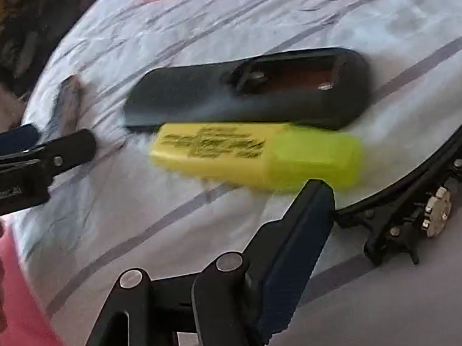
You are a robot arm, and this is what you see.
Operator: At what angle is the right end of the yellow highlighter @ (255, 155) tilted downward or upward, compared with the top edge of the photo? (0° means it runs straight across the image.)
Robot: down by 2 deg
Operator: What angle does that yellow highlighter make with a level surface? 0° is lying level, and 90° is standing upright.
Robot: 1 deg
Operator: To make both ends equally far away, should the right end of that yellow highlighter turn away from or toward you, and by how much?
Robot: turn it away from me by 36 deg
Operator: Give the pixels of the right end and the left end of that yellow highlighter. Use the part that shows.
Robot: (361, 157) and (150, 148)
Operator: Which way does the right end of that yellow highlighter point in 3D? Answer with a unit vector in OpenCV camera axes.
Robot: [0.80, 0.04, -0.60]
